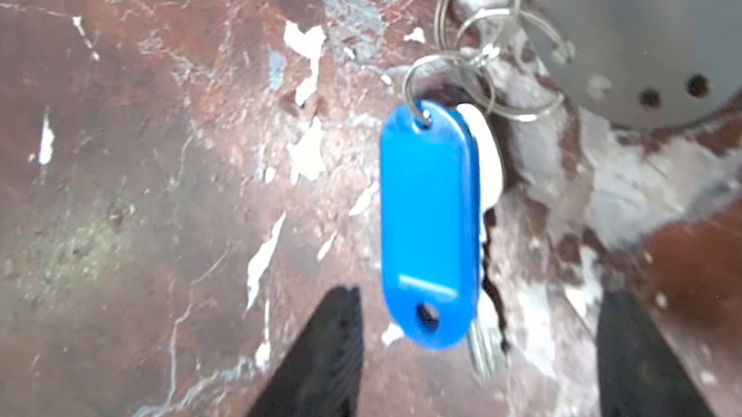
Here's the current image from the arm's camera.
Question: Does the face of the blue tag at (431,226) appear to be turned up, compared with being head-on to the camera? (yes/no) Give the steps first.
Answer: Normal (right, down, forward): x=-0.50, y=0.35, z=-0.79
Result: no

